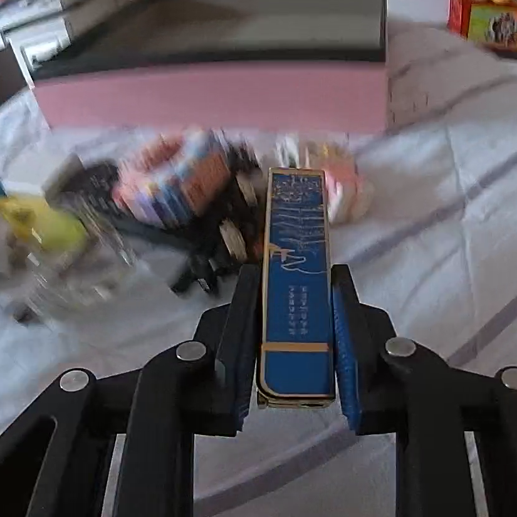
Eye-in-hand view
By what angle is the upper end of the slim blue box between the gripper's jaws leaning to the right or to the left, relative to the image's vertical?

0 degrees.

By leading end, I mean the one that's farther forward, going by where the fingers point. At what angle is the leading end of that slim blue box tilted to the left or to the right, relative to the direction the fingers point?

1 degree right.

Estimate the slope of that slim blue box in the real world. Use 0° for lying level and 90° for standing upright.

3 degrees.

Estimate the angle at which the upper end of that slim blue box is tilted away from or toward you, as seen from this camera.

33 degrees away.

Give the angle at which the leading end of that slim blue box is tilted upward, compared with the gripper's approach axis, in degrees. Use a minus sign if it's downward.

30

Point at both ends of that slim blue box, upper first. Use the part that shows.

(297, 168) and (297, 407)

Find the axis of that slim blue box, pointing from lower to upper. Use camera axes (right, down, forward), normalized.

(0.06, -0.83, 0.55)

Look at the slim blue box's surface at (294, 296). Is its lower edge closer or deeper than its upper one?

Closer.

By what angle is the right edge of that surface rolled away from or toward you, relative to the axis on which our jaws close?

2 degrees away.

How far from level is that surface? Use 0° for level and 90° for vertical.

9 degrees.

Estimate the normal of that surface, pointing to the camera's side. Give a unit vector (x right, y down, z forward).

(-0.02, -0.55, -0.83)

